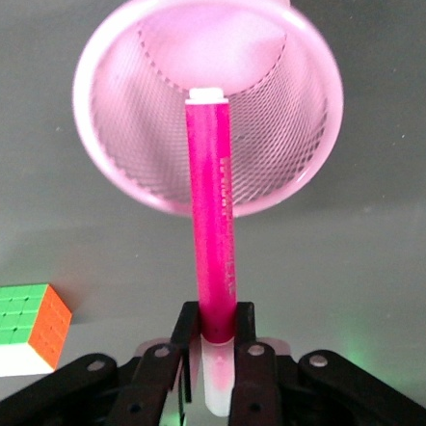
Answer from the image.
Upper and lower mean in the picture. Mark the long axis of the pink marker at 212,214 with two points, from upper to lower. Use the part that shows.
206,88 and 219,343

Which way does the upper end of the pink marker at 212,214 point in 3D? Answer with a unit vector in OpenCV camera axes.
[-0.05, -0.95, -0.32]

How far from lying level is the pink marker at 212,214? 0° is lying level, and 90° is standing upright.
27 degrees

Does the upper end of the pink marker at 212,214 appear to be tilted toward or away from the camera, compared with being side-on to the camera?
Toward

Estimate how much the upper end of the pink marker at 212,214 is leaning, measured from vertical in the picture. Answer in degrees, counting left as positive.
3

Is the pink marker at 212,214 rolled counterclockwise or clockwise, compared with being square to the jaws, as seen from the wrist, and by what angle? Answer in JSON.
{"direction": "none", "degrees": 0}

